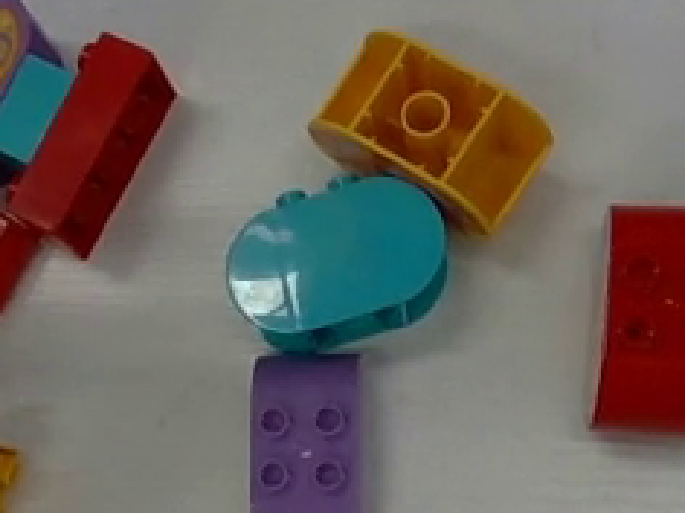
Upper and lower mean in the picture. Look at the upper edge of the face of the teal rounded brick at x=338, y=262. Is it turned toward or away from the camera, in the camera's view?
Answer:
away from the camera
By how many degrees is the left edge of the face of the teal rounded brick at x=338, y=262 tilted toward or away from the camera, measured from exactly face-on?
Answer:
7° away from the camera
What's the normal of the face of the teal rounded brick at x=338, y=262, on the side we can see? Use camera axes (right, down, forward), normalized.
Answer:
(-0.11, -0.24, -0.96)
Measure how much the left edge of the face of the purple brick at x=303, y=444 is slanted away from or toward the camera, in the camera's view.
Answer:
8° away from the camera
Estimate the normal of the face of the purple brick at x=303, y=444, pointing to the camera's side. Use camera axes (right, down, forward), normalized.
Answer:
(-0.10, -0.29, -0.95)
